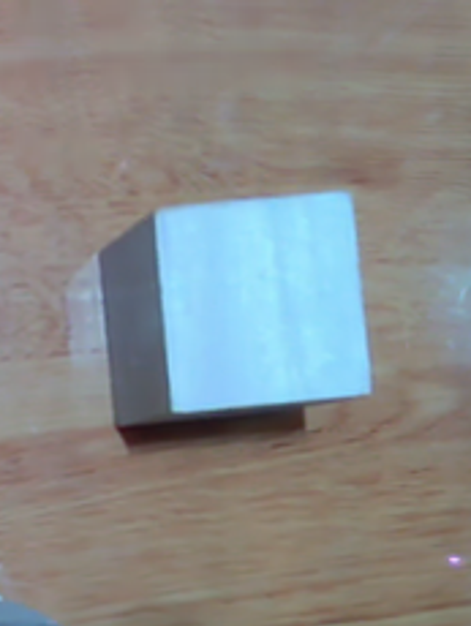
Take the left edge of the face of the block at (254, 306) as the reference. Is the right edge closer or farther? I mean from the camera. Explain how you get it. Normal (right, down, forward): x=0.35, y=-0.16, z=-0.92
Result: farther
